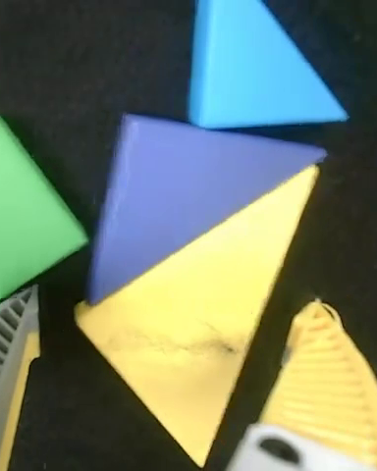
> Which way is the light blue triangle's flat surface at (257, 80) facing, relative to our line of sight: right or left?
right
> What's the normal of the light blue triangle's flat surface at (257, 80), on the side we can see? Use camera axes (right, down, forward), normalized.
x=0.31, y=0.28, z=-0.91
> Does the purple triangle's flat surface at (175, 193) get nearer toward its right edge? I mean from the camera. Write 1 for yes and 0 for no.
0
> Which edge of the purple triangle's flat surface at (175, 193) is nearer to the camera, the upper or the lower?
the upper edge
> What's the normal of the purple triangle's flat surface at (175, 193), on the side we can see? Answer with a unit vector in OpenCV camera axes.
x=0.29, y=0.34, z=-0.89
